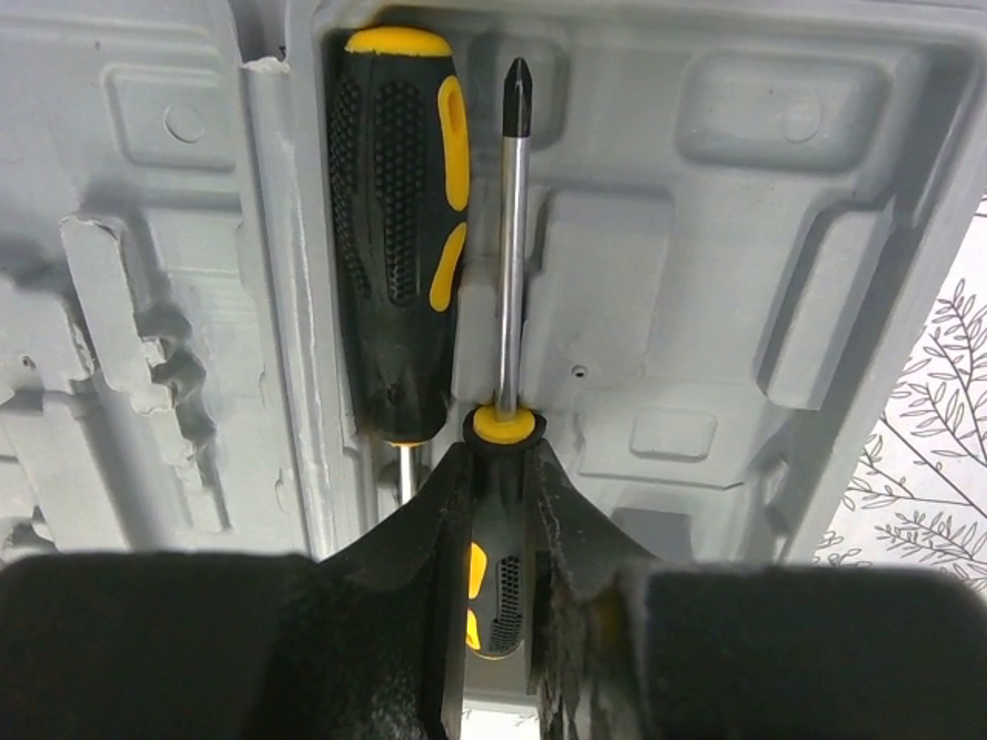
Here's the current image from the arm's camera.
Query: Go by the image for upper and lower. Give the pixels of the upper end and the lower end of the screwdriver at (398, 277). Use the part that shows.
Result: (393, 26) and (404, 501)
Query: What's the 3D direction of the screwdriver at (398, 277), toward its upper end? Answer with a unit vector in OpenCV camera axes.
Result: [0.06, -0.85, -0.52]
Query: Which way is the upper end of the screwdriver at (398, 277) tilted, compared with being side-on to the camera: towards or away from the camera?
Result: Towards
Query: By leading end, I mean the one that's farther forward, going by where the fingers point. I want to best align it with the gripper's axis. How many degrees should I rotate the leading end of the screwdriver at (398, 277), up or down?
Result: Turn it down by 72 degrees
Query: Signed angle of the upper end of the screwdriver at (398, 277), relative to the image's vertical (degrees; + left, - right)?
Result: 1
